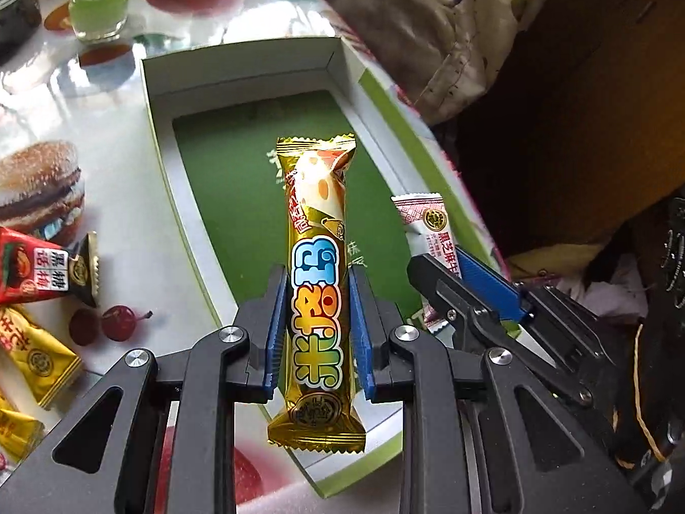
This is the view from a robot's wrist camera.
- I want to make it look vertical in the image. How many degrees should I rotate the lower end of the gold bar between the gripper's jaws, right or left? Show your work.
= Ends: lower (x=321, y=455); upper (x=312, y=134)
Result: turn it left by 2 degrees
